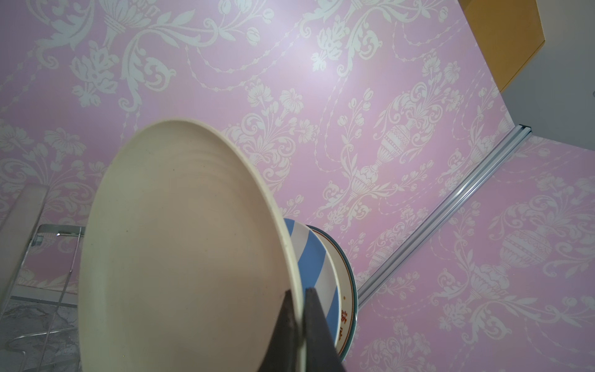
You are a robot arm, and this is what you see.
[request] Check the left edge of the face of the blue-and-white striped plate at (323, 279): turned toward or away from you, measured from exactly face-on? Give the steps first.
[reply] Normal (right, down, forward): (-0.67, -0.30, -0.68)
Result: Away
